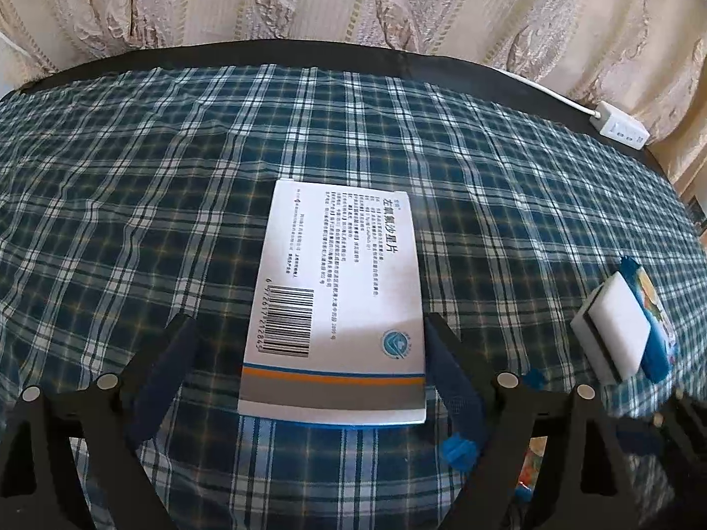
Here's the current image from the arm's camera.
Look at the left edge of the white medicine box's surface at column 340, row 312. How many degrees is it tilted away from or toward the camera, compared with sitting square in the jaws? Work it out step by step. Normal (right, down, forward): [0.16, -0.49, -0.86]
Line between the fingertips: [0.99, 0.00, 0.15]
Result: toward by 1°
